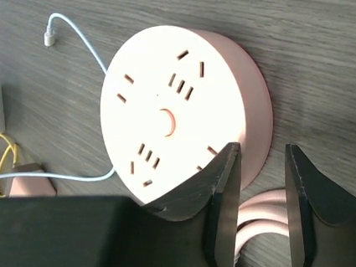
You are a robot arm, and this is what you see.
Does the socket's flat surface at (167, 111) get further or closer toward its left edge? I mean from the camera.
further
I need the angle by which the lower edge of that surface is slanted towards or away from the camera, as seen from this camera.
5° away from the camera
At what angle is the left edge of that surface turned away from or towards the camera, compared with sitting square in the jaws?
30° away from the camera
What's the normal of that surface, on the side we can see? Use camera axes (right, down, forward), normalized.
(-0.71, 0.12, -0.70)
